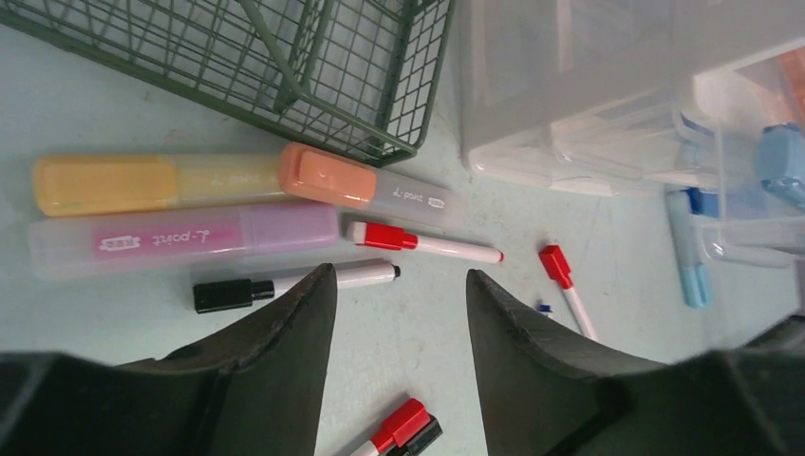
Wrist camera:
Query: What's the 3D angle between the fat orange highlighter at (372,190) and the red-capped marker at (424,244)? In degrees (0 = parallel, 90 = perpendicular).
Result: 10 degrees
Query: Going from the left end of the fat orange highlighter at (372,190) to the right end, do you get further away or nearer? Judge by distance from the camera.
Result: further away
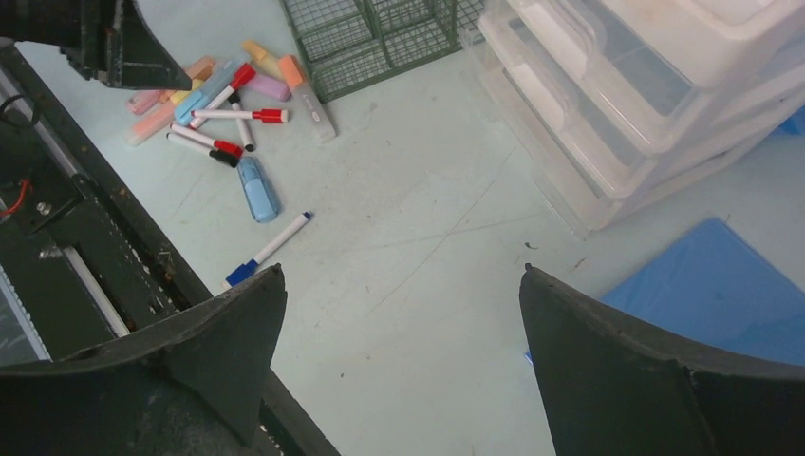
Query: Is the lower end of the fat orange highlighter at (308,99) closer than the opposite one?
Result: yes
